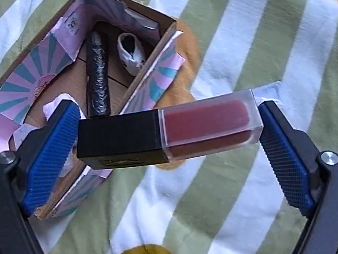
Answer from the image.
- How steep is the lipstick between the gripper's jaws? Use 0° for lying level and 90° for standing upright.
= 2°
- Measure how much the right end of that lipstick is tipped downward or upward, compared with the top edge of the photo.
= 11° up
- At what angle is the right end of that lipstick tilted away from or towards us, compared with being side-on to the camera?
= 5° towards
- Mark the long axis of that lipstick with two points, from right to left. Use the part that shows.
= (259, 112) and (75, 147)
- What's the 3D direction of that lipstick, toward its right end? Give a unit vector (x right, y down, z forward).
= (0.98, -0.20, -0.08)
